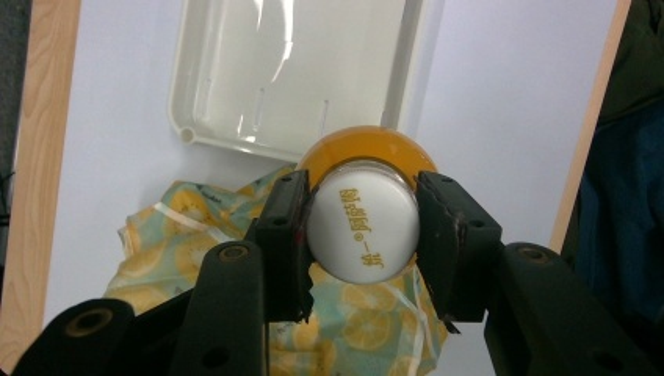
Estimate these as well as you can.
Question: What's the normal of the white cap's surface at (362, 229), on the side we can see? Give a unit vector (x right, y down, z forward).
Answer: [-0.07, 0.19, -0.98]

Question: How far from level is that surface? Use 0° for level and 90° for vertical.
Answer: 6 degrees

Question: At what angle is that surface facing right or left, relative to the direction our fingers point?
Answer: 4 degrees left

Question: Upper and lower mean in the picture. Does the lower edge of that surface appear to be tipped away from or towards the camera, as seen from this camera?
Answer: Away

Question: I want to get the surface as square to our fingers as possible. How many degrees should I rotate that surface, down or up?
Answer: Turn it 7 degrees down

